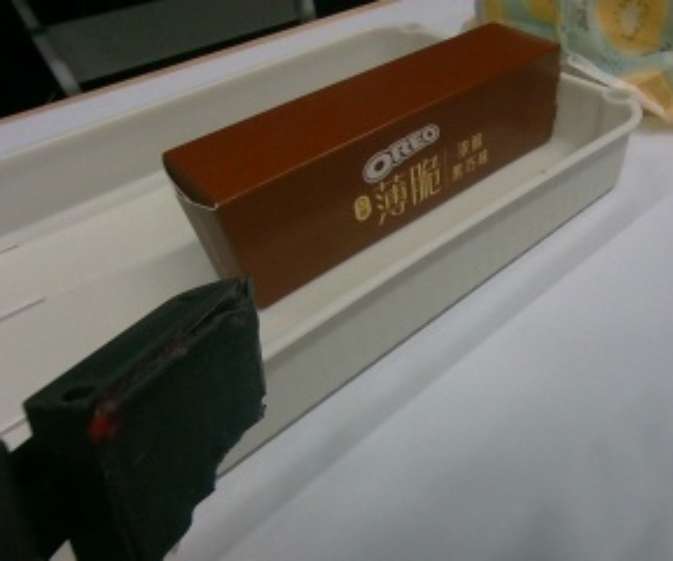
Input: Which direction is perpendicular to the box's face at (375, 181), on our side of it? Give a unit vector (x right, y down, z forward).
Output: x=0.52, y=0.50, z=-0.69
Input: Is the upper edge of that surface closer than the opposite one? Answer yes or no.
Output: yes
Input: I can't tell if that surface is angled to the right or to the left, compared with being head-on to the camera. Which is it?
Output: to the right
